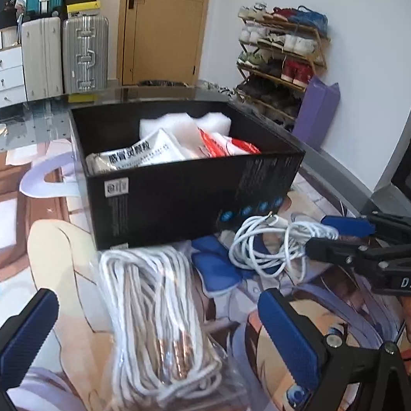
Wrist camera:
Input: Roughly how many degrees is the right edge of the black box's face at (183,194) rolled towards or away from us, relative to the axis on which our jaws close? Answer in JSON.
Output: {"direction": "away", "degrees": 22}
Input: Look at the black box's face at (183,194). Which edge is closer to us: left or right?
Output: The left edge
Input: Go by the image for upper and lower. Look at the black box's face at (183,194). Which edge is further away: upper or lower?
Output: The lower edge
